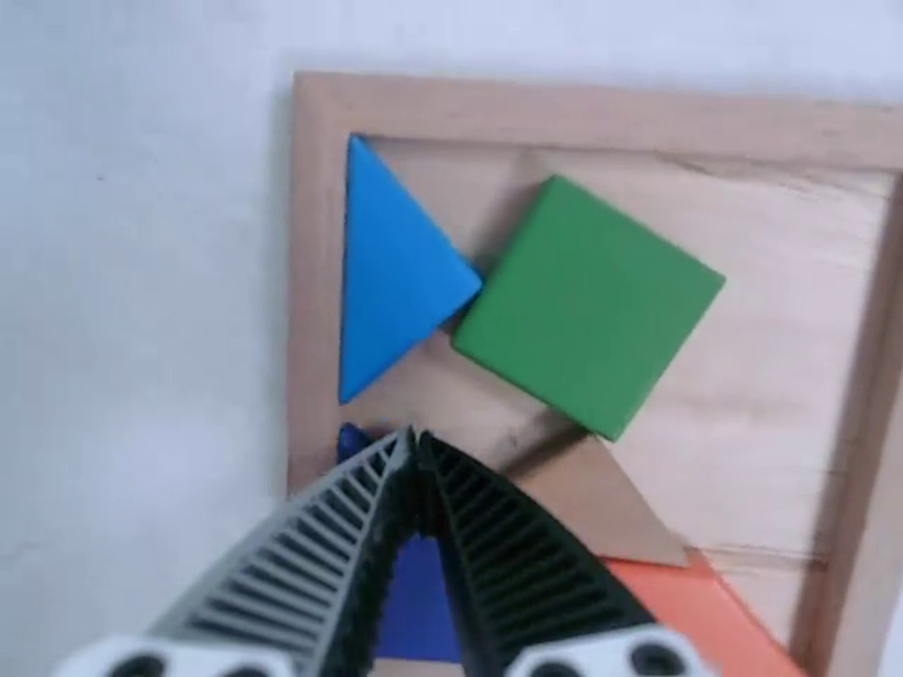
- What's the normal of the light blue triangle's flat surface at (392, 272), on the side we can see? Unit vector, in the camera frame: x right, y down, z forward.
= x=-0.07, y=0.20, z=-0.98
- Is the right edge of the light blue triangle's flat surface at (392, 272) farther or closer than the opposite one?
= Closer
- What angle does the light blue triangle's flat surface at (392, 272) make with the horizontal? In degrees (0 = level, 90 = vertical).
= 3°
